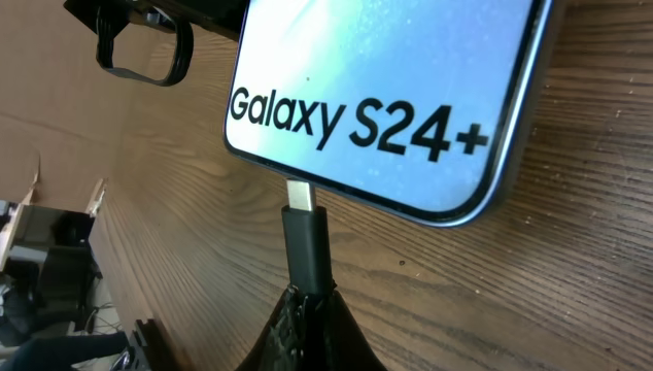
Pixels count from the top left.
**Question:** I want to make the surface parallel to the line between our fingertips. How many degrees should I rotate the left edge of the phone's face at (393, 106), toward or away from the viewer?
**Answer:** turn it 41° toward the viewer

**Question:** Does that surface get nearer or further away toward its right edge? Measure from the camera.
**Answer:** nearer

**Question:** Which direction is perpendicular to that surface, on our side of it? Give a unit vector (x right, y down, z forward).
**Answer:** (-0.65, -0.06, -0.76)

